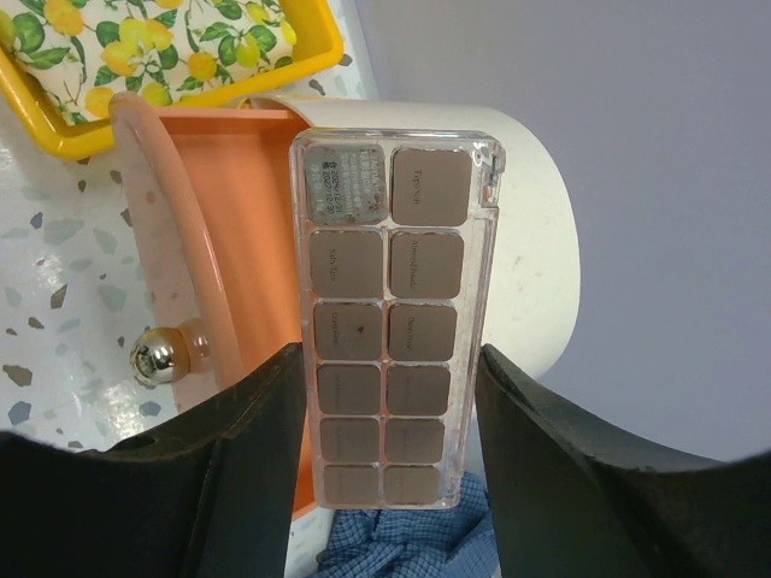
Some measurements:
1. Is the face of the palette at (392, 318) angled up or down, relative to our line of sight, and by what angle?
31° down.
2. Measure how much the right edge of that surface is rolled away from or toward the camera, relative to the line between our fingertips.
1° away.
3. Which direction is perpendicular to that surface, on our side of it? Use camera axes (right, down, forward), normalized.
x=-0.01, y=0.46, z=-0.89
